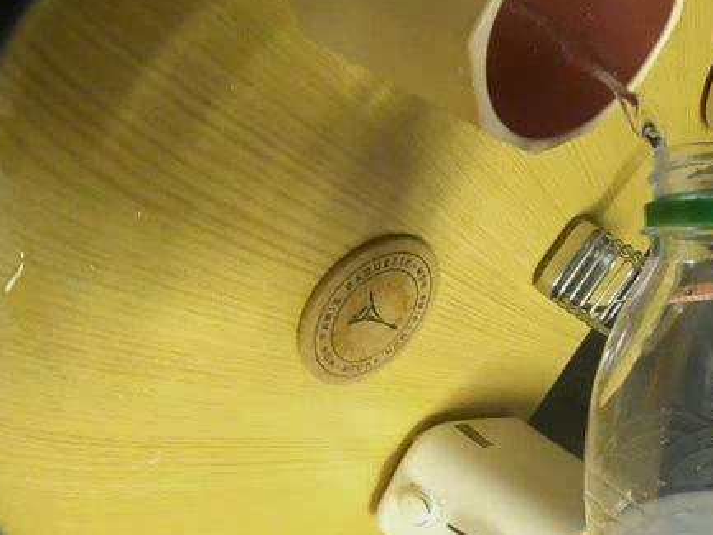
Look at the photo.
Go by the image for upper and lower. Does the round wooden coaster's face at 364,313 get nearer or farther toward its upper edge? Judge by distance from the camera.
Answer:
Nearer
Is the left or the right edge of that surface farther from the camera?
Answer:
Right
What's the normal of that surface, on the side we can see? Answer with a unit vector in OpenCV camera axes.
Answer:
x=0.59, y=0.43, z=-0.69
